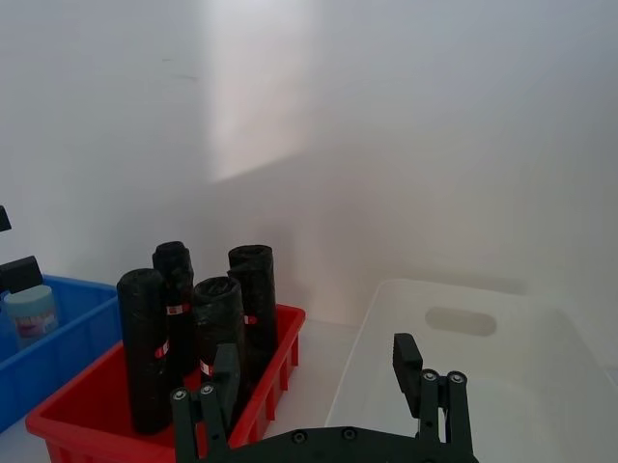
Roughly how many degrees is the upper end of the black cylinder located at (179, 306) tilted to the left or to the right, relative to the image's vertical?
5° to the left

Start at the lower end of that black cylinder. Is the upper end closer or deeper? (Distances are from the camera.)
closer

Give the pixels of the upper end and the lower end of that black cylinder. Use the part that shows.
(173, 241) and (185, 374)

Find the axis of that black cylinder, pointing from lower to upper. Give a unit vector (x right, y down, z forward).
x=0.02, y=-0.95, z=-0.30

